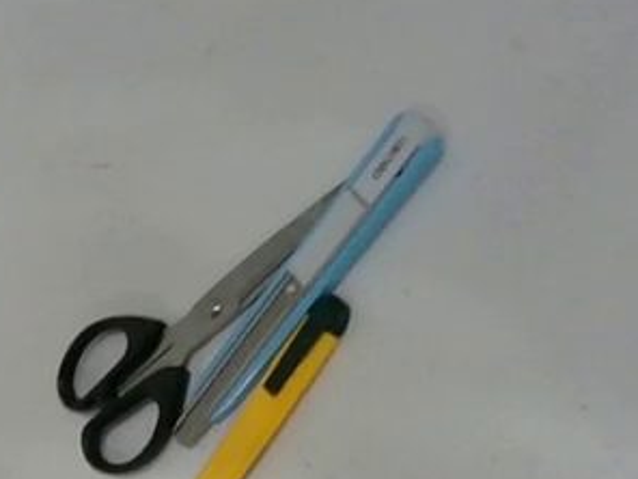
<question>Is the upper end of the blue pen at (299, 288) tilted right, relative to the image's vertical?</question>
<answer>yes</answer>
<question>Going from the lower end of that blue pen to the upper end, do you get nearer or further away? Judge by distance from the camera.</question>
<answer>nearer</answer>
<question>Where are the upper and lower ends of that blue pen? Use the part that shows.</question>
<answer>(431, 120) and (181, 441)</answer>
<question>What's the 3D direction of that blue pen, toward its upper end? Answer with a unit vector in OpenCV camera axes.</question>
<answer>x=0.59, y=-0.76, z=-0.26</answer>
